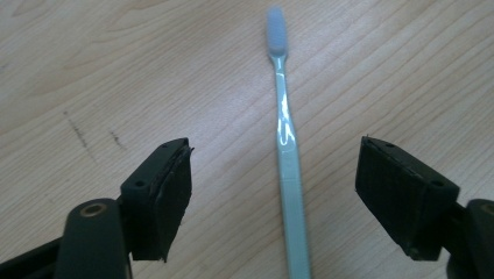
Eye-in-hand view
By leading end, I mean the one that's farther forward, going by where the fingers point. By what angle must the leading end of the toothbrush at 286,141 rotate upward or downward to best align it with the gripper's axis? turn it downward by 70 deg
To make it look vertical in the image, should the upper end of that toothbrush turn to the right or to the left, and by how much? turn it to the right by 6 deg
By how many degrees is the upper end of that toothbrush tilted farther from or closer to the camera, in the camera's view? farther from the camera by 2 deg
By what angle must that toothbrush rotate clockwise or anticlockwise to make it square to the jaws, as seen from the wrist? turn it clockwise by 6 deg
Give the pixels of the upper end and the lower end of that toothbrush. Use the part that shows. 273,7 and 299,278
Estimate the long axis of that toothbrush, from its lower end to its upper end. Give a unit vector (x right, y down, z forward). (-0.09, -0.99, 0.05)
